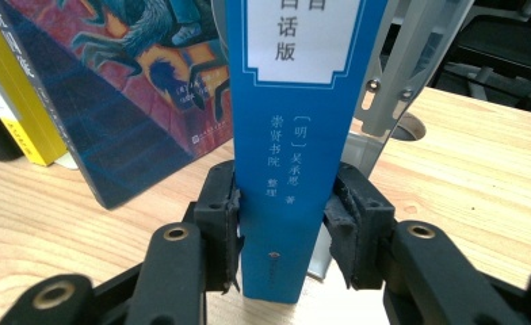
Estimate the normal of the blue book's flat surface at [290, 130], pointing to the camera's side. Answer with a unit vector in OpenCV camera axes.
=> [-0.06, 0.63, -0.77]
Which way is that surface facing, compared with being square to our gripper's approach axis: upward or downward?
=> downward
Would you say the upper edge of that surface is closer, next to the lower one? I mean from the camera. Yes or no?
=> yes
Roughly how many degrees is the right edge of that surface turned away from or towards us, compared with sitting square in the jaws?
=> 5 degrees towards us
